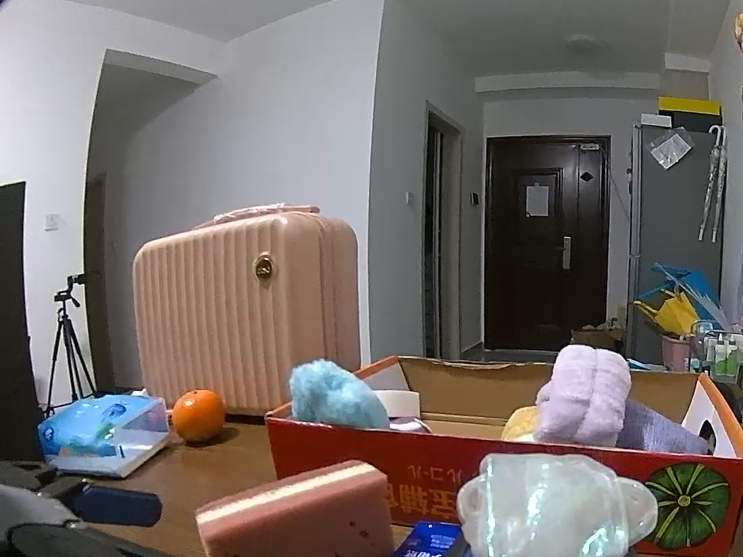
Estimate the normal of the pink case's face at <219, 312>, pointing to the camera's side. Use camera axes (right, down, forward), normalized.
(-0.44, 0.04, -0.90)
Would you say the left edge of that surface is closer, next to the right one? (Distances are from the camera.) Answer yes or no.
no
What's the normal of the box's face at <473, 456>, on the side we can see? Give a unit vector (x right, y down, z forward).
(-0.48, 0.09, -0.87)
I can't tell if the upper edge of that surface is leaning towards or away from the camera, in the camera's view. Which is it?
towards
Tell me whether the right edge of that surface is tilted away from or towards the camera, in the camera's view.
towards
